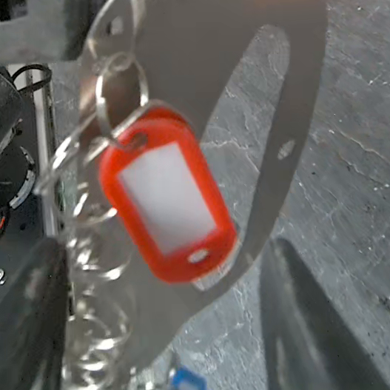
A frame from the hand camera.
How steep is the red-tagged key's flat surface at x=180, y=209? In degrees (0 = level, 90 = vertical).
55°
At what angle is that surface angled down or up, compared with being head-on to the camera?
27° down
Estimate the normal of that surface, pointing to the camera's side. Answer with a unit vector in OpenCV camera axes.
(0.06, 0.43, -0.90)
